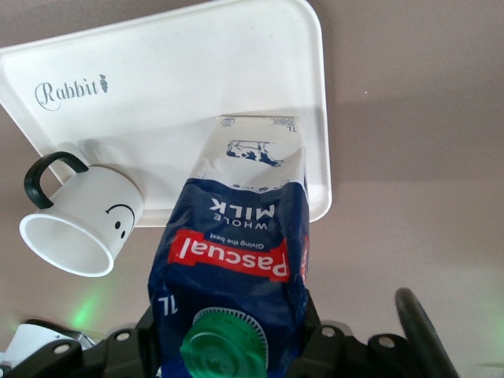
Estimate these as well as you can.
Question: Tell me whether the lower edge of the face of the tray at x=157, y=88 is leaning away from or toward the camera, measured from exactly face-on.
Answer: Away from the camera.

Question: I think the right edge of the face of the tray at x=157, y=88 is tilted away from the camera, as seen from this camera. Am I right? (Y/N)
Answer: N

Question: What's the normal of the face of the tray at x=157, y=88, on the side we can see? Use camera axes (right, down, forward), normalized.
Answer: (-0.17, 0.64, -0.75)

